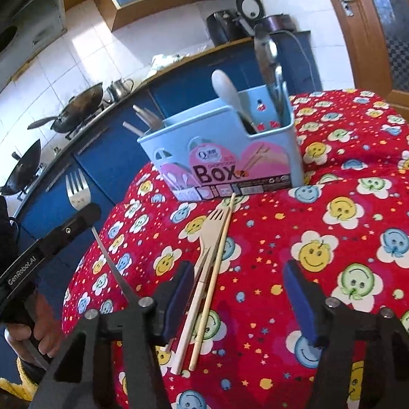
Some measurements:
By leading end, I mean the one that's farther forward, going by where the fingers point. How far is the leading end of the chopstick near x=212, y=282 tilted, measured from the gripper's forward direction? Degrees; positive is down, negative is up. -36
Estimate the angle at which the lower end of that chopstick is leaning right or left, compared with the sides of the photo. 14° left
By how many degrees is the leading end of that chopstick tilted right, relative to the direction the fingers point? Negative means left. 12
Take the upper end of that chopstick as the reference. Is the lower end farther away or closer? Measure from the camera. closer
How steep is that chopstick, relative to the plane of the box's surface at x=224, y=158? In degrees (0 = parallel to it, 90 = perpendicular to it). 87°
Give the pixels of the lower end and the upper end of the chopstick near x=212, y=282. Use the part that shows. x=192, y=370 and x=234, y=193
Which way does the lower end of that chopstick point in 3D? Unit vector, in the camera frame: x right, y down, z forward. (-0.27, 0.74, -0.62)
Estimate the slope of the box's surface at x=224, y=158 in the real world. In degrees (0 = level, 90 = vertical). 88°
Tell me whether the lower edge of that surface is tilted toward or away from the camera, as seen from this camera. away from the camera
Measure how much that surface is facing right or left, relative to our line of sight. 17° left
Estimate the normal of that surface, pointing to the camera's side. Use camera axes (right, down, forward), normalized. (-0.31, 0.71, -0.63)
